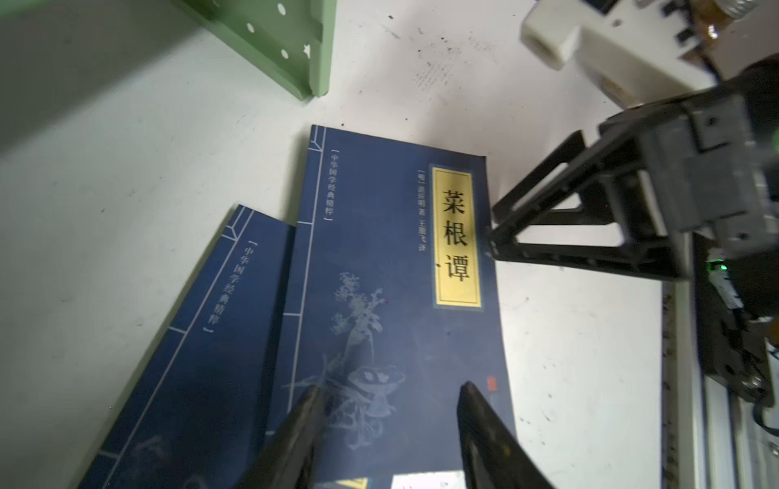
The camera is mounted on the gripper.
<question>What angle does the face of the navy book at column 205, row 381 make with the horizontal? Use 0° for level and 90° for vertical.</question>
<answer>1°</answer>
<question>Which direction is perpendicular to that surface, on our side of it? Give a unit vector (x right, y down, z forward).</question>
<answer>[0.27, -0.33, -0.91]</answer>
